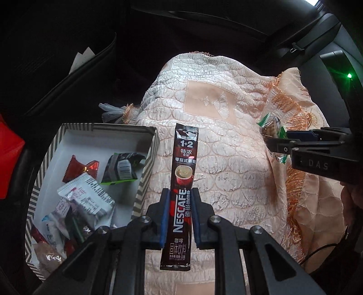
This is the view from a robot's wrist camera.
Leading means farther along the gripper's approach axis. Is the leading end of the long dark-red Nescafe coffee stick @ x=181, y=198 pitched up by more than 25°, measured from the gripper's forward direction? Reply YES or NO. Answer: YES
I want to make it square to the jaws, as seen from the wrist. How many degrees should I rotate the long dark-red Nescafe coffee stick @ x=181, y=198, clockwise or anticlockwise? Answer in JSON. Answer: {"turn": "anticlockwise", "degrees": 6}
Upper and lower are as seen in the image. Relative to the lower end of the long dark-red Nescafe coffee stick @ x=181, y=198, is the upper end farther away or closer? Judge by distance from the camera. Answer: Farther away.
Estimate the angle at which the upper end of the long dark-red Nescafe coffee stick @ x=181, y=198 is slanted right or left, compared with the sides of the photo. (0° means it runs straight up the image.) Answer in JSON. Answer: {"direction": "right", "degrees": 5}
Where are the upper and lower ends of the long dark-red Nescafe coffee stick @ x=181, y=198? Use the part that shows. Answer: x=186, y=124 and x=174, y=271
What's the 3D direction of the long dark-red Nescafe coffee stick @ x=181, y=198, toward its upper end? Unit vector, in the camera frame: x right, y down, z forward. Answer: x=0.07, y=-0.87, z=0.49
